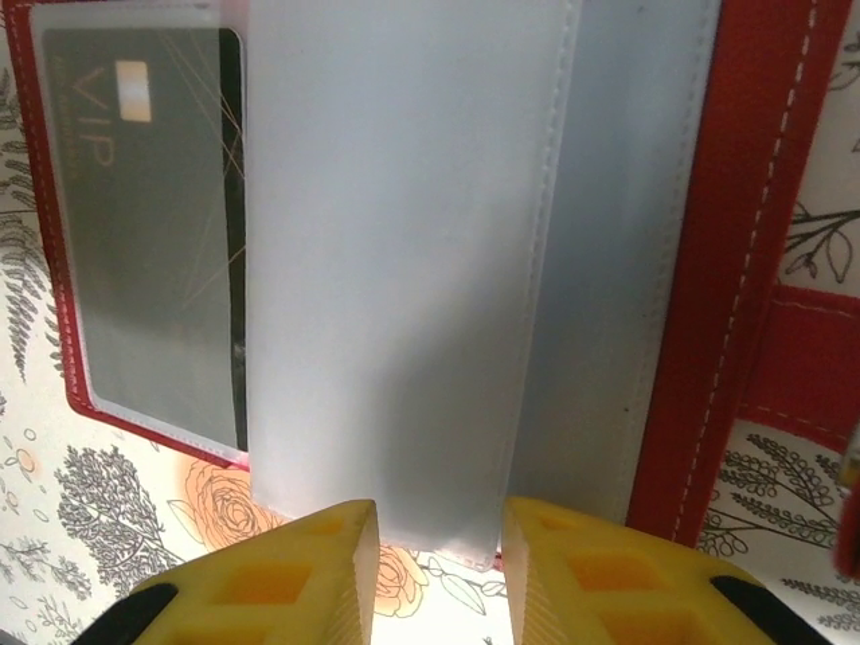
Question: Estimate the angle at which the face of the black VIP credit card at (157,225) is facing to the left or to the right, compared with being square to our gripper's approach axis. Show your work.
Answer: Normal (right, down, forward): [-0.41, 0.27, -0.87]
Fingers: [0.00, -0.42, 0.91]
Result: left by 25°

